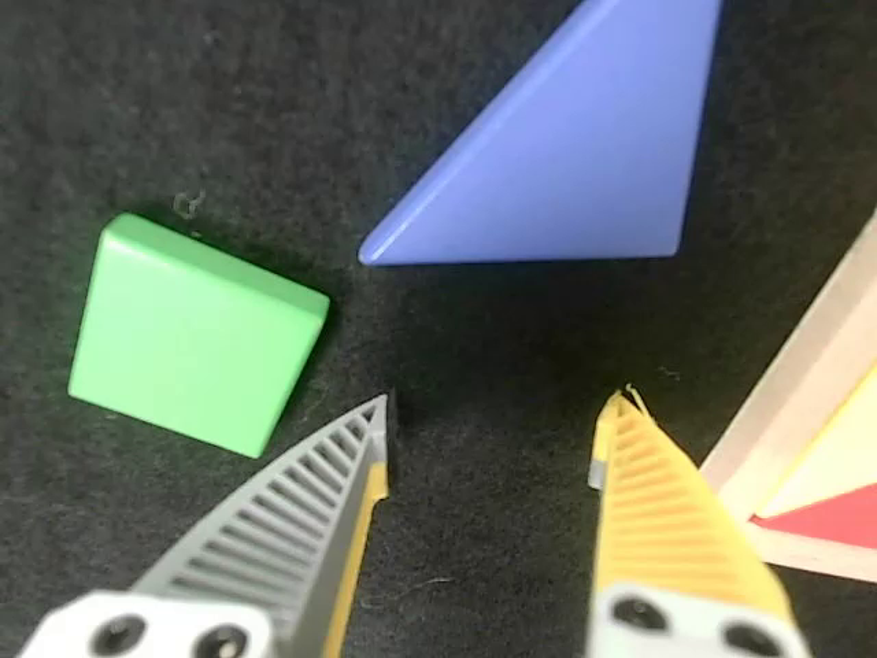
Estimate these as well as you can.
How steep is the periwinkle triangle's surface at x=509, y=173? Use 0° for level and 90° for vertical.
3 deg
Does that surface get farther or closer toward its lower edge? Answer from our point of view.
Farther
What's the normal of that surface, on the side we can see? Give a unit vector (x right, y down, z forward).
x=-0.05, y=0.56, z=-0.83
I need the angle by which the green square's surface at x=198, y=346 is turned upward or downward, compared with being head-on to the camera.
36 deg down
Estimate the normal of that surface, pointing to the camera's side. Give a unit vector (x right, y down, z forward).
x=0.02, y=0.55, z=-0.84
